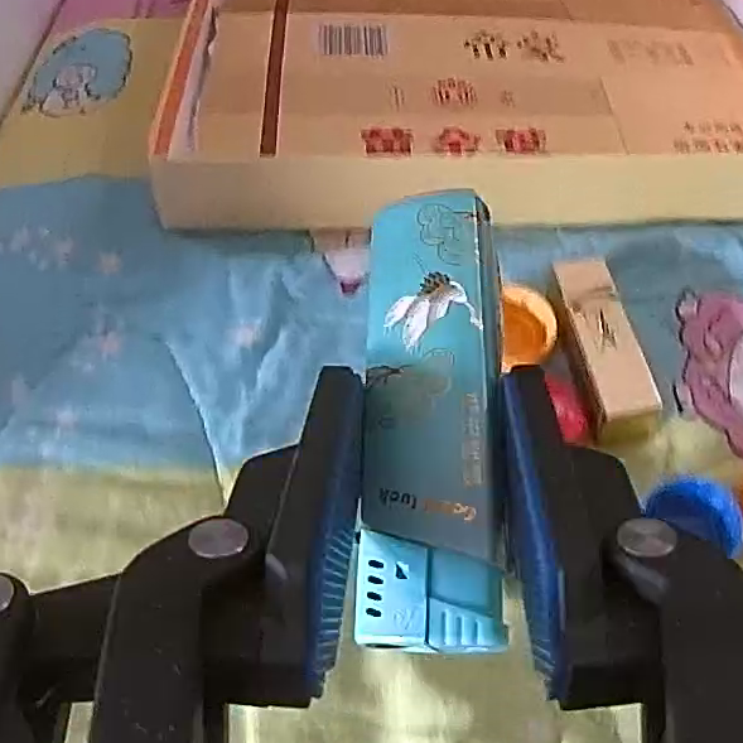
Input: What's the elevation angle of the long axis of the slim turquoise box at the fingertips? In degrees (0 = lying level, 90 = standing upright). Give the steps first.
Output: Ends: lower (x=431, y=652); upper (x=432, y=190)
Axis, upper to lower (right, down, forward): x=-0.05, y=0.86, z=-0.50
Up: x=0.01, y=-0.57, z=-0.82
Result: 4°
